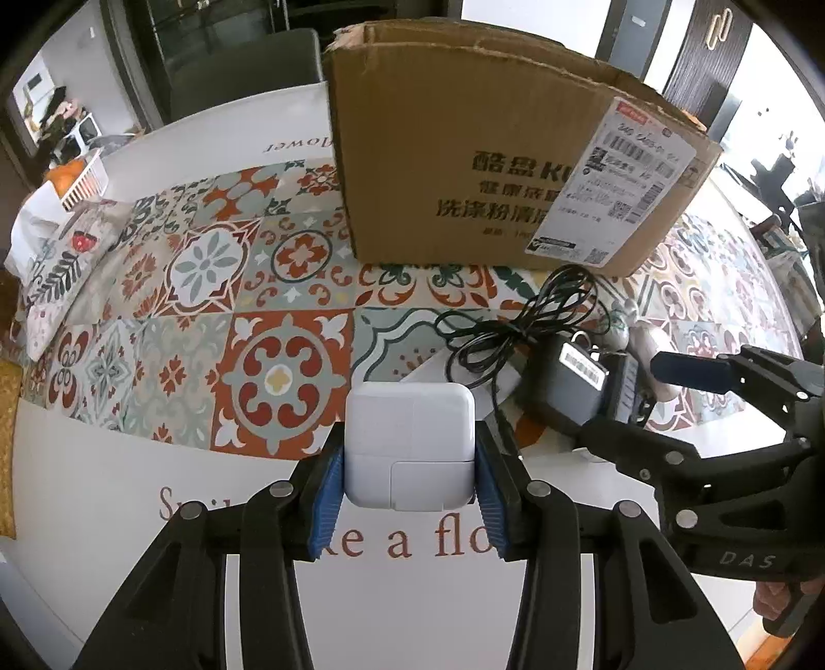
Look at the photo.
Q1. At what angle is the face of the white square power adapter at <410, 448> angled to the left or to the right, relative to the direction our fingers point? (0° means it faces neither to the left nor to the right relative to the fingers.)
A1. left by 1 deg

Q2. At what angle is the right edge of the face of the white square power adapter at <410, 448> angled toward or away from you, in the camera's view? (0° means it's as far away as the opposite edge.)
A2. 0 deg

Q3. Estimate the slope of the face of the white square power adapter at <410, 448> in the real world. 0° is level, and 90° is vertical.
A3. 10 deg

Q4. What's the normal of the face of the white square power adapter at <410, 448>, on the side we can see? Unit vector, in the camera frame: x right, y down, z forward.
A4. [0.01, -0.28, -0.96]

